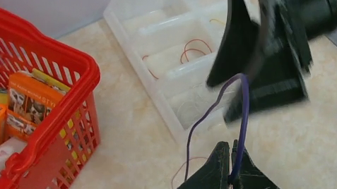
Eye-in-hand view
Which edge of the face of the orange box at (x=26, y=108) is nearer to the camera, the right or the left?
the right edge
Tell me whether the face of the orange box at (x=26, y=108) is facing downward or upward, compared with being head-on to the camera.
downward
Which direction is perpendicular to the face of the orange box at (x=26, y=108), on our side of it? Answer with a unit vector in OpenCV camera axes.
(-0.41, 0.28, -0.87)
